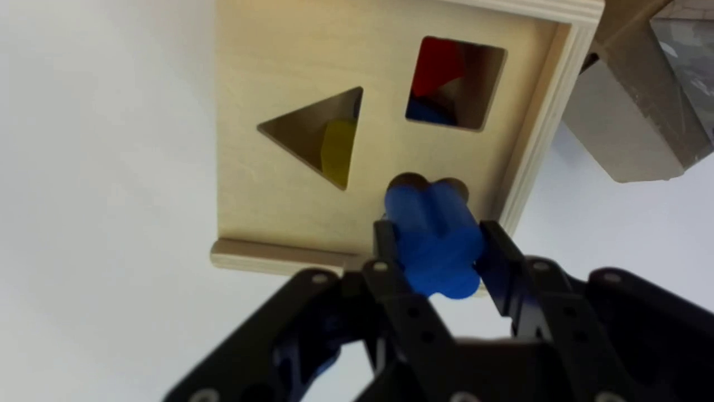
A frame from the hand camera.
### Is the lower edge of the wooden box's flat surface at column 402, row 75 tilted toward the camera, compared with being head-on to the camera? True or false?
false

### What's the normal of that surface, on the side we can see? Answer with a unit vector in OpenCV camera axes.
[0.04, 0.48, -0.88]

